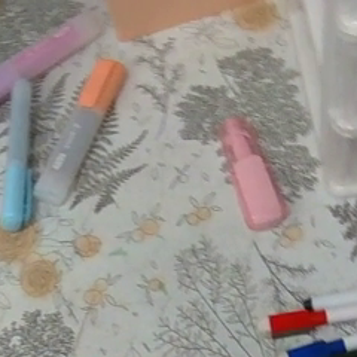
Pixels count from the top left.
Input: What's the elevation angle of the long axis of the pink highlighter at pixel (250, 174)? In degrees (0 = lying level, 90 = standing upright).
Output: 3 degrees.
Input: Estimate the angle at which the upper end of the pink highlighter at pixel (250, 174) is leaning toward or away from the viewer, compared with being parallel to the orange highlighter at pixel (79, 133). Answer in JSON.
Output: {"direction": "away", "degrees": 9}
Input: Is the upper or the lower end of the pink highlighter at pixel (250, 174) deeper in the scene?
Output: Upper.
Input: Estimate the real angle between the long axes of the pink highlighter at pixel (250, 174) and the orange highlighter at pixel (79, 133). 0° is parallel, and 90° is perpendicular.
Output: 39 degrees.
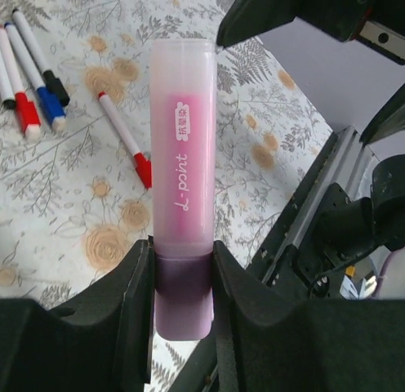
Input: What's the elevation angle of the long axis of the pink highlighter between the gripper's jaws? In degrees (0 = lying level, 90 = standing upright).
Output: 35 degrees.
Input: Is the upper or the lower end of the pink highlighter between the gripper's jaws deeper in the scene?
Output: Lower.
